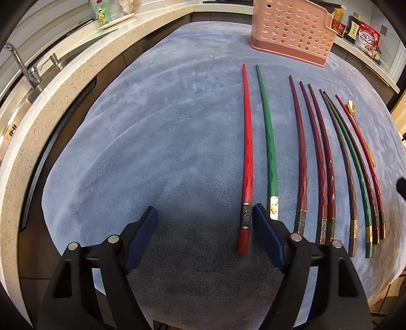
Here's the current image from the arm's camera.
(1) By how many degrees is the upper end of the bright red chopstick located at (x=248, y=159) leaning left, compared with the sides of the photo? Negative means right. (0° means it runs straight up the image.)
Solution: 0
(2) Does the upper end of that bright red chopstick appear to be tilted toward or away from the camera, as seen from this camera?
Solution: away from the camera
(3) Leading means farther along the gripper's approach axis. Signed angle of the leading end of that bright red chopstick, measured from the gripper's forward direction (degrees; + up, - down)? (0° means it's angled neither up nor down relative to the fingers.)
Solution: 50
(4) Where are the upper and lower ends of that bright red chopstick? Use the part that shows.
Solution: (x=243, y=63) and (x=242, y=255)
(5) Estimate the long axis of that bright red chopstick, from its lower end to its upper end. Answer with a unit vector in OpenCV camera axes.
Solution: [0.14, -0.90, 0.42]
